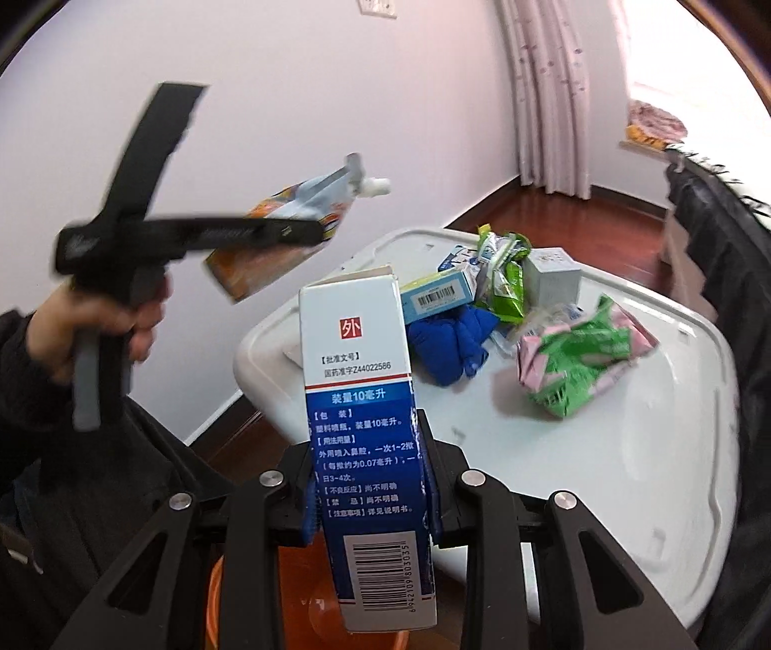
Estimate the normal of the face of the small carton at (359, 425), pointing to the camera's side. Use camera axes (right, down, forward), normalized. [-0.06, -0.26, -0.96]
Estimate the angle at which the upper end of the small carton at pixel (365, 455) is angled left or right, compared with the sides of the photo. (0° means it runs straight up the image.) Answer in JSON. {"direction": "left", "degrees": 9}
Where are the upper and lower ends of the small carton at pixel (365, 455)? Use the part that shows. (339, 271) and (397, 632)
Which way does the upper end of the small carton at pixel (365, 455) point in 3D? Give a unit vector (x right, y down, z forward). [-0.16, -0.96, 0.24]
